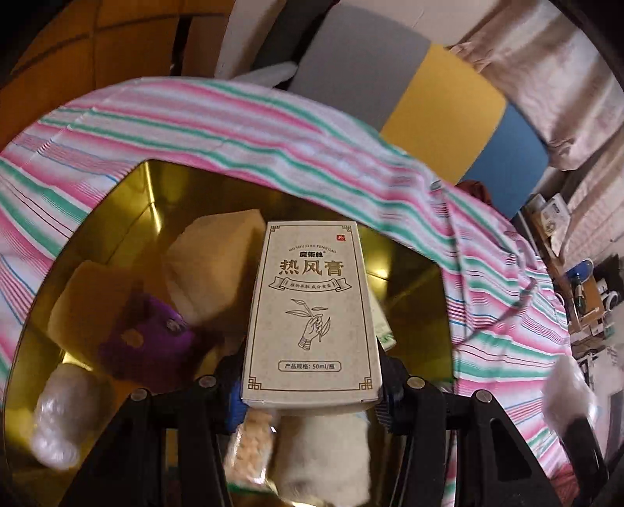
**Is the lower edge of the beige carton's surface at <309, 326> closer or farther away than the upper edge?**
Closer

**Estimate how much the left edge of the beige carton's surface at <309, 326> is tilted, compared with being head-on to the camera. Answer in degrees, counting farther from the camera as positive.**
-3

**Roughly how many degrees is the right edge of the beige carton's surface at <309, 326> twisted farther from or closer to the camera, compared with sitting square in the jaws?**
Farther by 2 deg

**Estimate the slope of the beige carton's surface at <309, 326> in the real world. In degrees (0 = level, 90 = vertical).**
16 deg

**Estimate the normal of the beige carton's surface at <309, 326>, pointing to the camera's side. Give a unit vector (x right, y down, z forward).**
(0.06, -0.65, -0.75)

